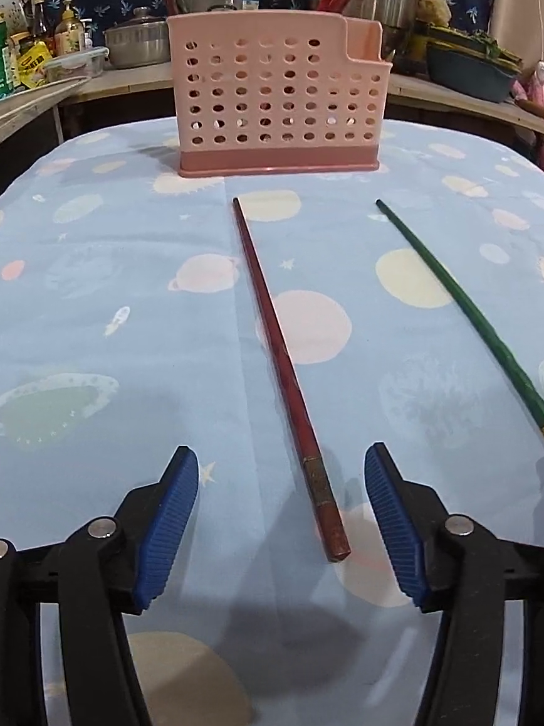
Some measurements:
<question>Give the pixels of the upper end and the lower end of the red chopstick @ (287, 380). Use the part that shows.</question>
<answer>(233, 198) and (341, 560)</answer>
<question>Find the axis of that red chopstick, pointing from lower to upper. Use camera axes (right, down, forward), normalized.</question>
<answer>(-0.21, -0.76, 0.62)</answer>
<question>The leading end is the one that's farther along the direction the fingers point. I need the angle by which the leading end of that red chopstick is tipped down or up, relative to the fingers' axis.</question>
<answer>up by 34 degrees</answer>
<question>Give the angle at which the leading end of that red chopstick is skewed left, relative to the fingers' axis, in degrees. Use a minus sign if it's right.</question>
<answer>15</answer>
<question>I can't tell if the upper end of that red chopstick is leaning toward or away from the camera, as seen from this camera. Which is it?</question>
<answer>away from the camera</answer>
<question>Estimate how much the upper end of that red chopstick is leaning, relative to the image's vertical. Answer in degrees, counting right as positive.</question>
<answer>-17</answer>
